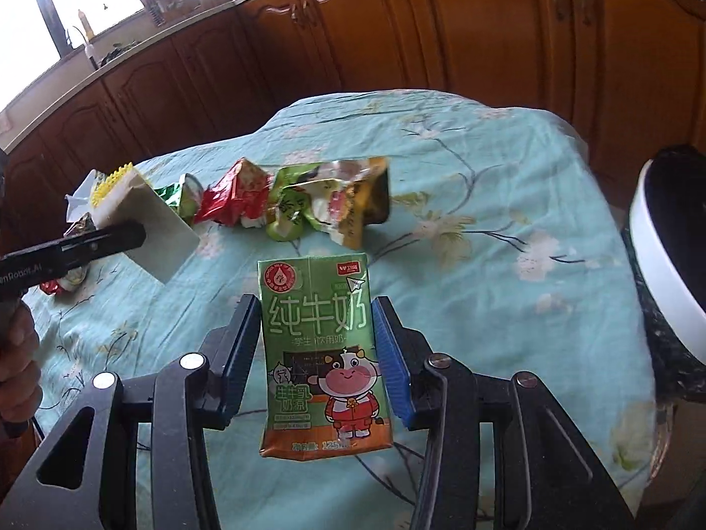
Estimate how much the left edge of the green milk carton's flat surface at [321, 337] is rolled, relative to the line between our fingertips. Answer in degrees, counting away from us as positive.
4
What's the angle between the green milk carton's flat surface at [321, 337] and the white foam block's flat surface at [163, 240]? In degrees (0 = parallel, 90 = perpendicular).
66 degrees.
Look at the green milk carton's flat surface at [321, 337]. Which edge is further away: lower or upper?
Upper.
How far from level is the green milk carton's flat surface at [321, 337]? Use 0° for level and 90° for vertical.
23 degrees.
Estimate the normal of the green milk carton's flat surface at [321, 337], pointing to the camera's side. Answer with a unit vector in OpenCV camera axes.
[0.06, -0.39, -0.92]
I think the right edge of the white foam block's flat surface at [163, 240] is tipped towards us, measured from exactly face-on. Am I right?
No.
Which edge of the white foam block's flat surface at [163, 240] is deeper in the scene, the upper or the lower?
Lower.
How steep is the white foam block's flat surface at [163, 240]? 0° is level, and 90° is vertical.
89 degrees.
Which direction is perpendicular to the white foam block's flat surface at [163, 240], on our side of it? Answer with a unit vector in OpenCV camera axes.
[0.69, 0.43, -0.58]
